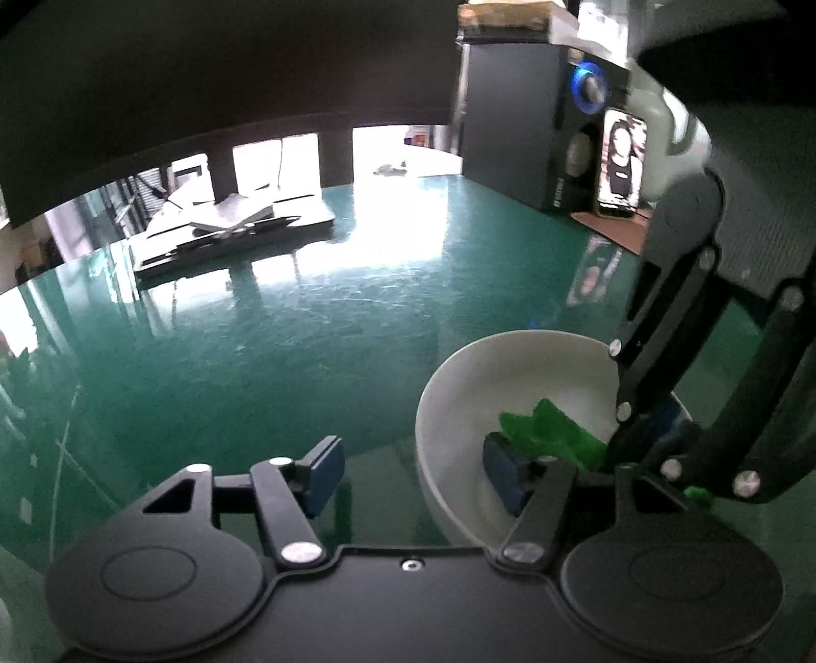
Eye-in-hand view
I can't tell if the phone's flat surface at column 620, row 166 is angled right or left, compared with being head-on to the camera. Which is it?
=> Right
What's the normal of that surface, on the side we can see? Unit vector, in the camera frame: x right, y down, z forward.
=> x=0.13, y=0.49, z=-0.86
